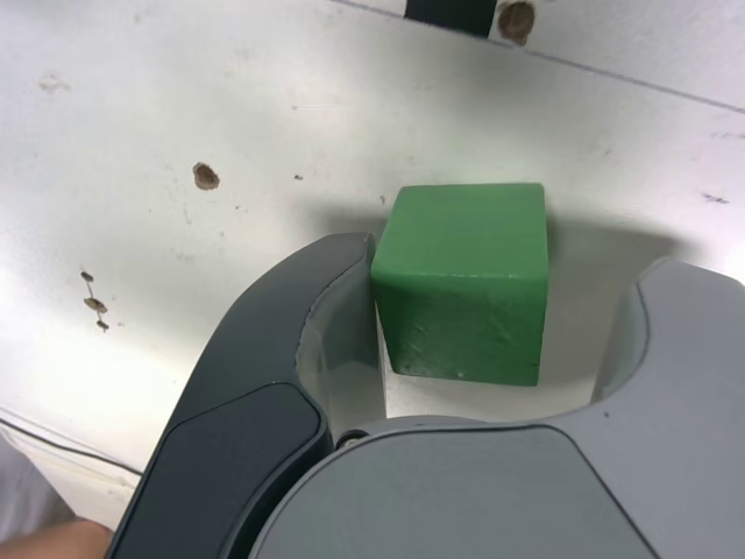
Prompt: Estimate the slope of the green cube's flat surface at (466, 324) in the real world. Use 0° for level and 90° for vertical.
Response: 4°

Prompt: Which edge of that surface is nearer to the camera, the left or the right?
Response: right

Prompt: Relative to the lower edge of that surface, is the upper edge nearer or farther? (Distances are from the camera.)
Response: nearer

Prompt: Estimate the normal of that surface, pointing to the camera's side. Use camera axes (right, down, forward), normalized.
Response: x=-0.25, y=0.61, z=-0.75

